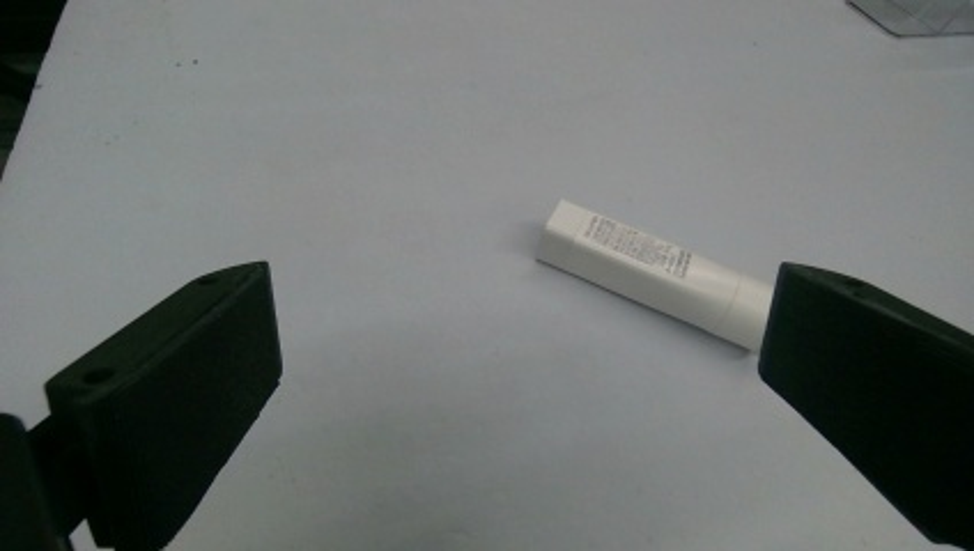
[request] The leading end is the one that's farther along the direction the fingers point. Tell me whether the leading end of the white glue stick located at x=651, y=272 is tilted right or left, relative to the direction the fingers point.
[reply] Left.
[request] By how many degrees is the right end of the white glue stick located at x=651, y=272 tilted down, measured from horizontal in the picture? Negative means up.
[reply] 25
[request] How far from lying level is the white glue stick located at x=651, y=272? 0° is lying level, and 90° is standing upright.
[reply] 4°.
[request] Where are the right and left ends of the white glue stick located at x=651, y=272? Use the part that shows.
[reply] x=769, y=328 and x=547, y=223
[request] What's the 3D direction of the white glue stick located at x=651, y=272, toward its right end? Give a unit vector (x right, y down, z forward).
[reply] [0.86, 0.44, -0.26]
